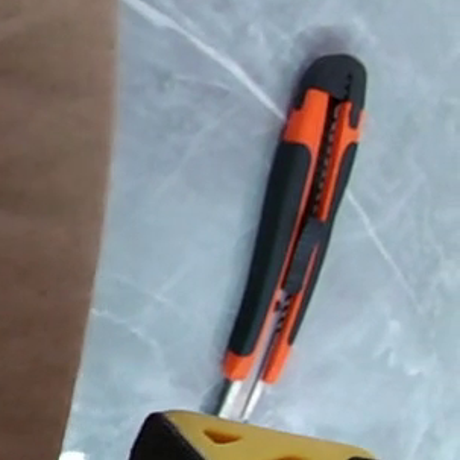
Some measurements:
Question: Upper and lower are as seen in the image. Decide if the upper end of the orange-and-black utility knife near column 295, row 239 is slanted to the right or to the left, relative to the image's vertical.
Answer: Right

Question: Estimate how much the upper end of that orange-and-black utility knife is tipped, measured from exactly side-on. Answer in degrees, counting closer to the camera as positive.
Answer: 3

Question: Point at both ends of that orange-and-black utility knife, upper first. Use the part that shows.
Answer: column 335, row 51 and column 228, row 419

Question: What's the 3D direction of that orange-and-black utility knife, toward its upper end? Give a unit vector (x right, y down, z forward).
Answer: [0.28, -0.96, -0.07]

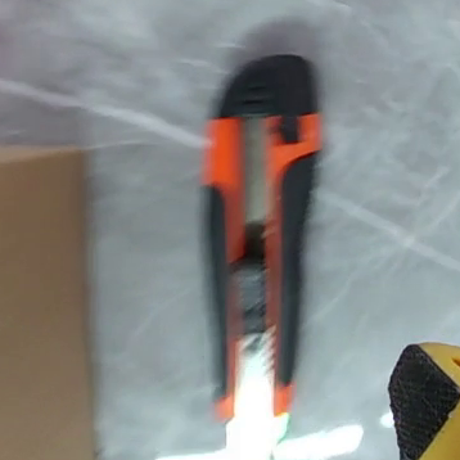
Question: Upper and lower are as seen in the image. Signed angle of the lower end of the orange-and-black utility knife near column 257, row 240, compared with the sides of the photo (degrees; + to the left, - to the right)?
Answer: 3

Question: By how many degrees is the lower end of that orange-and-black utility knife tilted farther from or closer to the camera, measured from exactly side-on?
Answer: Farther by 18°

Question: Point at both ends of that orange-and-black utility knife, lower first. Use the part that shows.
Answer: column 244, row 422 and column 261, row 53

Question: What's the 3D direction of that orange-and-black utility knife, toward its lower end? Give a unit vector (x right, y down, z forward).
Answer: [-0.02, 0.97, 0.25]

